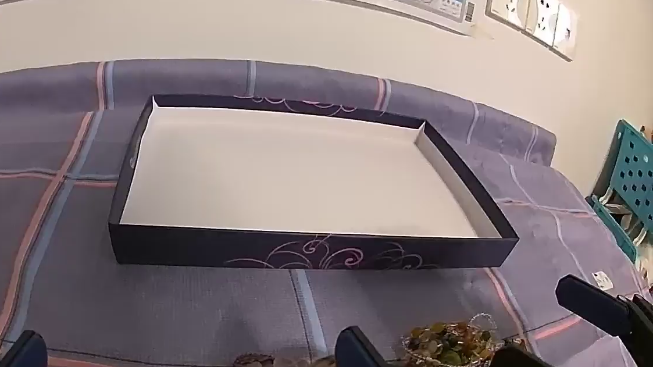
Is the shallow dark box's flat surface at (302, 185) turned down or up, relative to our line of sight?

up

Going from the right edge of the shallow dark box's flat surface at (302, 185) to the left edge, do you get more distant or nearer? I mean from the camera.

nearer

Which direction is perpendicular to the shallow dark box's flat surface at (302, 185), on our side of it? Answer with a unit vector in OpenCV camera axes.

(0.26, -0.79, -0.56)

